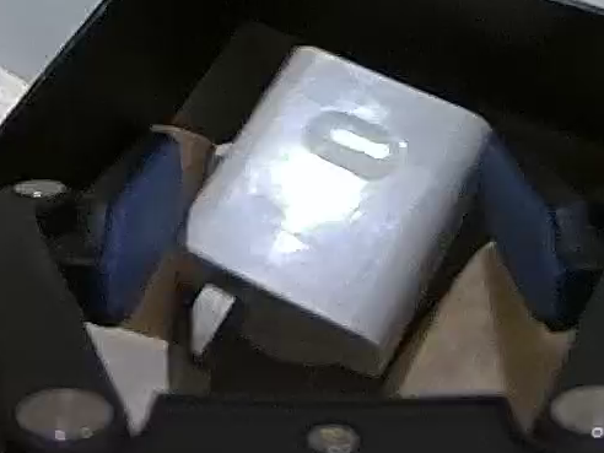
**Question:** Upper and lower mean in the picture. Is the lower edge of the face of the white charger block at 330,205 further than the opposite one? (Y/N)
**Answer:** N

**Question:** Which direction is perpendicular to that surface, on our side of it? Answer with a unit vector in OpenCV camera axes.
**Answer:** x=-0.07, y=-0.40, z=-0.92

